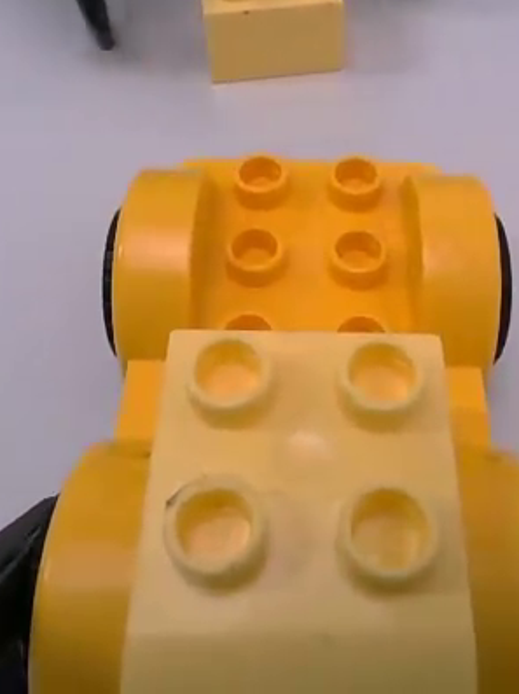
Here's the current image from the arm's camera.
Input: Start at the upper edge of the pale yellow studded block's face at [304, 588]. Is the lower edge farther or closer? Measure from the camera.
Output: Closer
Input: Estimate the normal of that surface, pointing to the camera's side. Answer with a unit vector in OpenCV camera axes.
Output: (-0.04, -0.51, -0.86)
